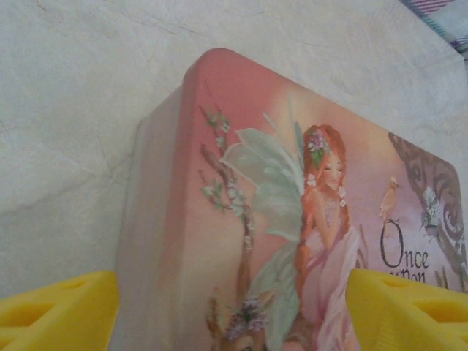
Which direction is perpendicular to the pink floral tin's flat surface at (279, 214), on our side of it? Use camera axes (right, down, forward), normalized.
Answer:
x=0.58, y=-0.13, z=-0.81
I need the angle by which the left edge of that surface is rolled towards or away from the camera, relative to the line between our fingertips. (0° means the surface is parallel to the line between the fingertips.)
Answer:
34 degrees towards
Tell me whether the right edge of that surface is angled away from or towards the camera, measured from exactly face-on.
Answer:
away
